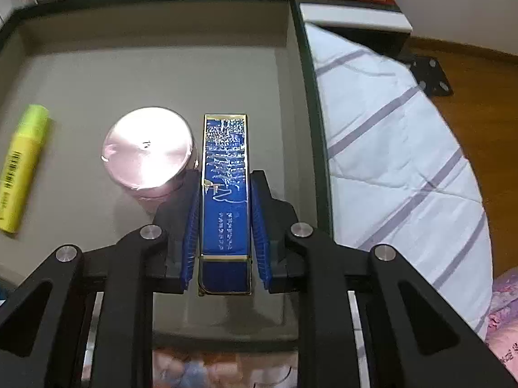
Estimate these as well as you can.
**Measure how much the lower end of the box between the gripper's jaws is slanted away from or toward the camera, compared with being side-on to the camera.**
19° toward the camera

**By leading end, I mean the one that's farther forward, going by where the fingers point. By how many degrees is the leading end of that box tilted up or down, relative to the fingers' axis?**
39° up

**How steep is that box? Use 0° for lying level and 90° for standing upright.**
2°

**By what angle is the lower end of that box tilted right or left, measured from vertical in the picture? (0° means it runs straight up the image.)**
0°

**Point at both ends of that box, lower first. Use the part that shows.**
[226, 294] and [227, 114]

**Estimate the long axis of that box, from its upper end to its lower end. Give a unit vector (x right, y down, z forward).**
(0.05, 0.95, -0.32)

